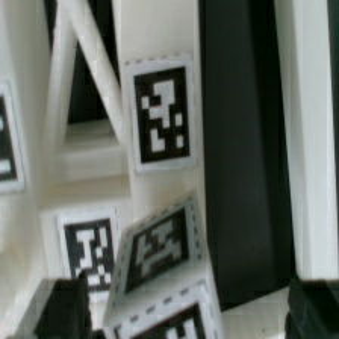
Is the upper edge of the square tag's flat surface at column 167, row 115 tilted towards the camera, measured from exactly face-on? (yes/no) Yes
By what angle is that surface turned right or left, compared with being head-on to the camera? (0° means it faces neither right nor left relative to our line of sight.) Left by 3 degrees
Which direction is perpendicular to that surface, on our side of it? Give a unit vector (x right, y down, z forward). (-0.04, 0.28, -0.96)
